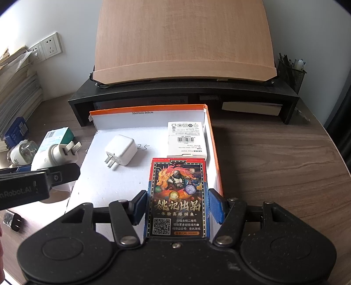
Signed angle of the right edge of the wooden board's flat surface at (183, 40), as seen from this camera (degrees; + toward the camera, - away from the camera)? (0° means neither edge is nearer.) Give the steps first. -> Normal (right, down, forward): (-0.06, 0.21, -0.98)
Result: 1
